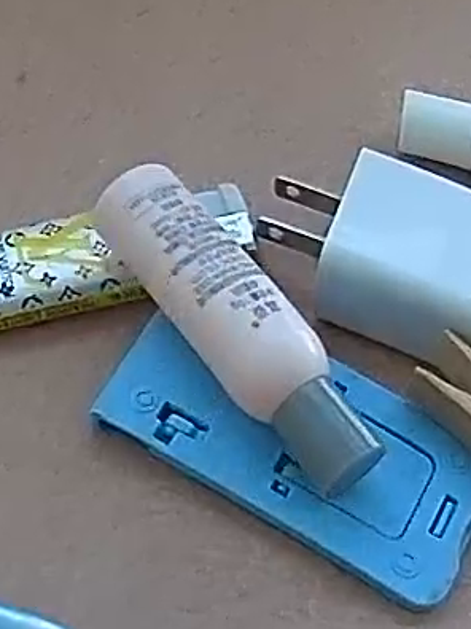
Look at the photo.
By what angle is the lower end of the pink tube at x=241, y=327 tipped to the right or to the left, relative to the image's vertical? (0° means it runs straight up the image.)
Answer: Right by 39°
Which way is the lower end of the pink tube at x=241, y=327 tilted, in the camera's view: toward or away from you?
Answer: Toward
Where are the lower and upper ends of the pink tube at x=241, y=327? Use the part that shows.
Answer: x=360, y=482 and x=112, y=181
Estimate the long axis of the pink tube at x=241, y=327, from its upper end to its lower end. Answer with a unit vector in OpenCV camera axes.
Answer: x=0.62, y=0.73, z=-0.30
